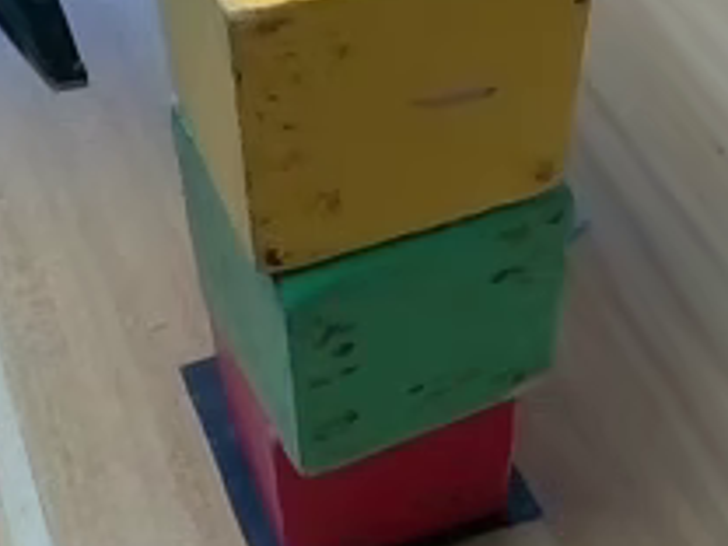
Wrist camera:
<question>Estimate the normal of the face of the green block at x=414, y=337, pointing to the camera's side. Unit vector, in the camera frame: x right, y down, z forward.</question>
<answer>(0.39, 0.65, -0.65)</answer>
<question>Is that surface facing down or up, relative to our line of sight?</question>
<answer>down</answer>
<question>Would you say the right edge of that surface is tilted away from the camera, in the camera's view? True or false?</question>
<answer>true</answer>
